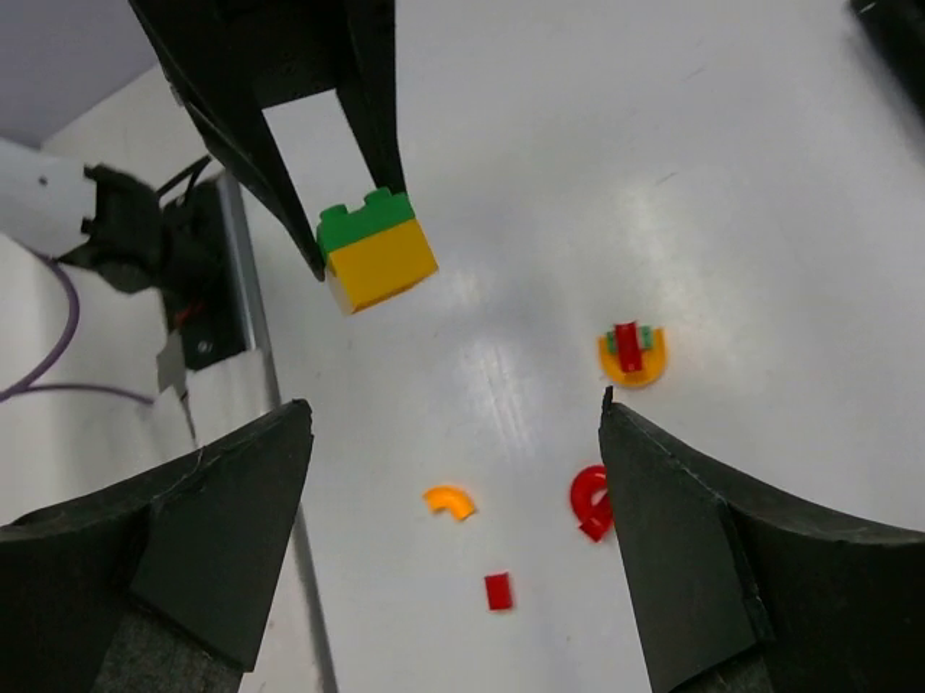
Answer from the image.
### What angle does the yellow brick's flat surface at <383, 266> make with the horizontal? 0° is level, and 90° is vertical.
38°

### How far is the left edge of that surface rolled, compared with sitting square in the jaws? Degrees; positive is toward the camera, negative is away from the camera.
16

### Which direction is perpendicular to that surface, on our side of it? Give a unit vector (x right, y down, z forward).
[0.24, -0.01, -0.97]

